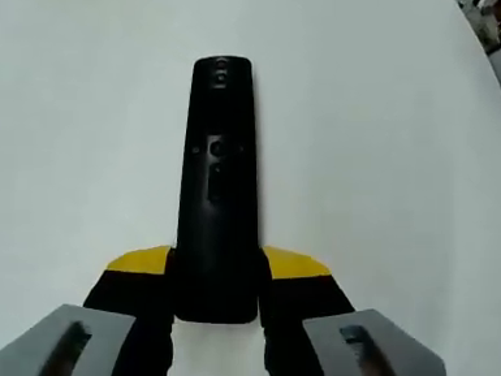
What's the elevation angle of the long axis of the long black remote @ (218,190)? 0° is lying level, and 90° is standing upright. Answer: 2 deg
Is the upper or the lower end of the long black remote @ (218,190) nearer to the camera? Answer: lower
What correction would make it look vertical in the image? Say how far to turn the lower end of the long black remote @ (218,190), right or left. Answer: turn it right by 1 deg
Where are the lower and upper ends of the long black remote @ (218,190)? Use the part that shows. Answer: (216,323) and (220,56)
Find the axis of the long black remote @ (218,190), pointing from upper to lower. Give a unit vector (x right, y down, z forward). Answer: x=0.03, y=0.96, z=-0.27
